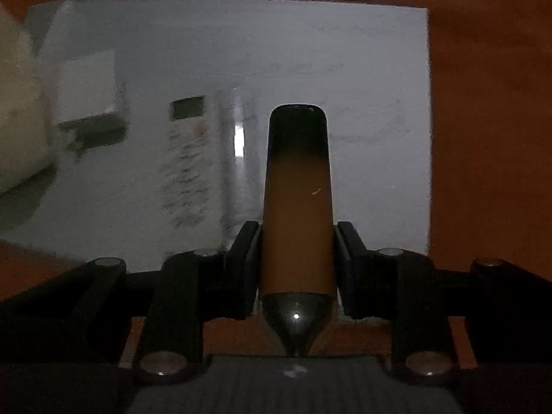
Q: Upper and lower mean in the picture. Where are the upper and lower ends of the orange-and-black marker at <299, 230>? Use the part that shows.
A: <301, 104> and <297, 356>
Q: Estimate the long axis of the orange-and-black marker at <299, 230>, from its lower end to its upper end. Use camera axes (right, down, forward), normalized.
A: (0.04, -0.84, 0.54)
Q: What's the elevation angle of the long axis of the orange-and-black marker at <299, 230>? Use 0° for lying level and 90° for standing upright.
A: 22 deg
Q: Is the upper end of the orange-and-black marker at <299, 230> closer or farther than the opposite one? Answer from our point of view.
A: farther
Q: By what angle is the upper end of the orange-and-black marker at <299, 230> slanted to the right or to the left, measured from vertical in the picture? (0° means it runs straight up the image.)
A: to the right by 1 deg
